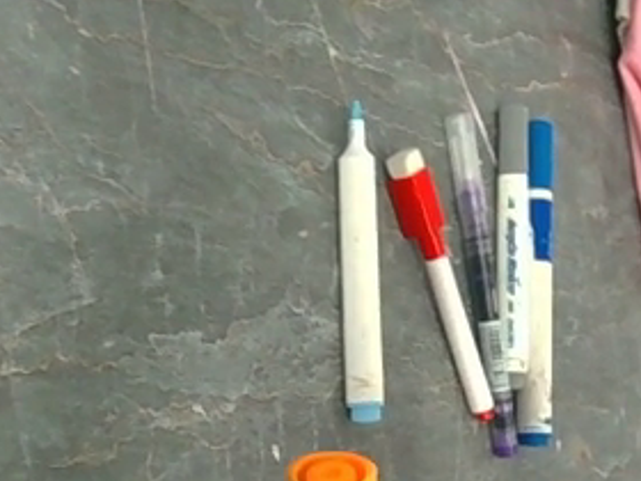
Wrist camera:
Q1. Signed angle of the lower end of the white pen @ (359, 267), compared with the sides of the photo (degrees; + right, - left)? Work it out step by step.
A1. Ends: lower (365, 422); upper (353, 102)
Result: 2

